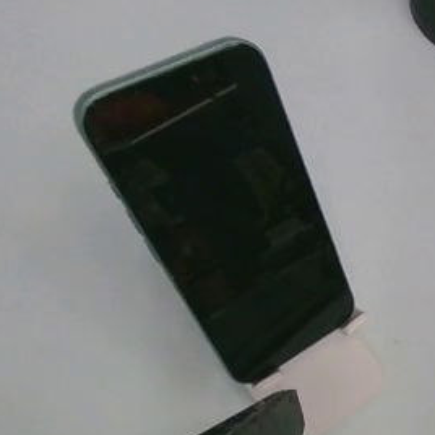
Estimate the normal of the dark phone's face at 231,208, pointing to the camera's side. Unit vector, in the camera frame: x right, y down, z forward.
(0.38, 0.33, -0.87)

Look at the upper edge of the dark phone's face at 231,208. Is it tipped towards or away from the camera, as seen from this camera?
Towards.

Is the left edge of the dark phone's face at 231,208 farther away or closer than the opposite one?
Closer.

